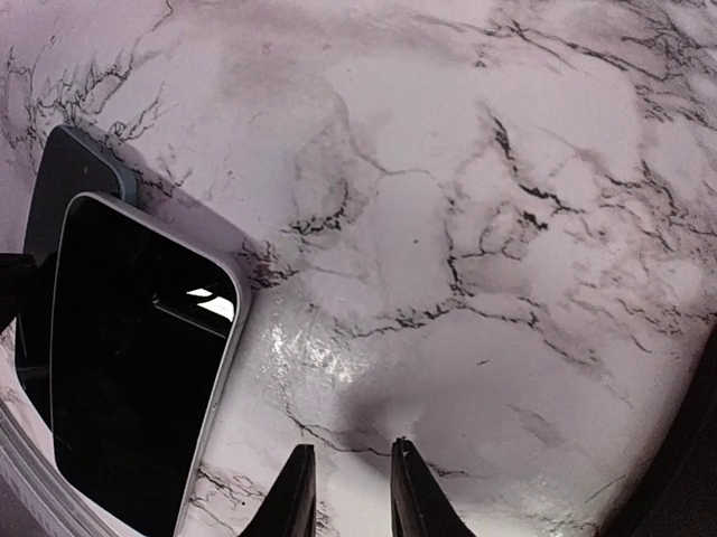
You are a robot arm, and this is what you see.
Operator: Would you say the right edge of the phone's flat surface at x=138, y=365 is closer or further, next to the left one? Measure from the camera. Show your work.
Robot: Normal (right, down, forward): x=-0.09, y=0.22, z=-0.97
Result: closer
